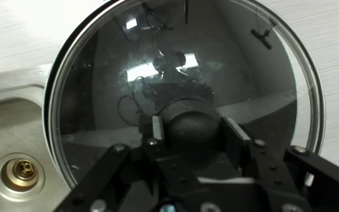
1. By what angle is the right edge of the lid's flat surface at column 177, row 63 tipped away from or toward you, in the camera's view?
7 deg away.
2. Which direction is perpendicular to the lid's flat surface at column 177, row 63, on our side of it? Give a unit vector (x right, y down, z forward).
(0.08, 0.12, -0.99)
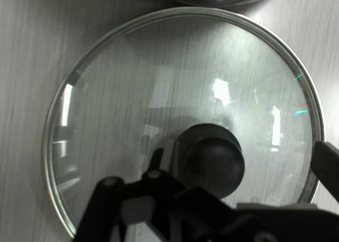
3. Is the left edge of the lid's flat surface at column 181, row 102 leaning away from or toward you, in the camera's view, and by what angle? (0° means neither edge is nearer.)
7 deg toward.
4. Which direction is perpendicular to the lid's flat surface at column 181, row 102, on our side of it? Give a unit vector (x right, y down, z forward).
(0.07, 0.08, -0.99)
